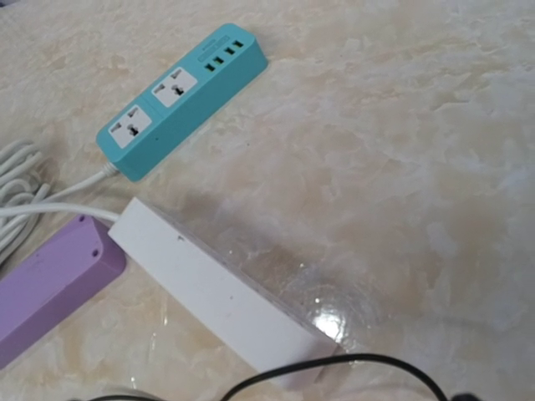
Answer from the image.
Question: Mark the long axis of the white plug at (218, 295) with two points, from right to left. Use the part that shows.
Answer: (318, 375) and (122, 212)

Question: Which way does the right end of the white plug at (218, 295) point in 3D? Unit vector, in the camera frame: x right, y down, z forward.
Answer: [0.73, 0.45, -0.51]

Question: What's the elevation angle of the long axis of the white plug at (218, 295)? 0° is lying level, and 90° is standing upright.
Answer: 0°

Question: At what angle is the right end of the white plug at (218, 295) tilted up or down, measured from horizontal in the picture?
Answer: 40° down

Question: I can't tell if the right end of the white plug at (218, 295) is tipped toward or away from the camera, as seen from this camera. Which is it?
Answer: toward

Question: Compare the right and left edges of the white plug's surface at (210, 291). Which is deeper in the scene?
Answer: left

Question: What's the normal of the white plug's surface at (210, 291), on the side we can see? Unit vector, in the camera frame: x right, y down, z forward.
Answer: [-0.37, -0.37, -0.85]

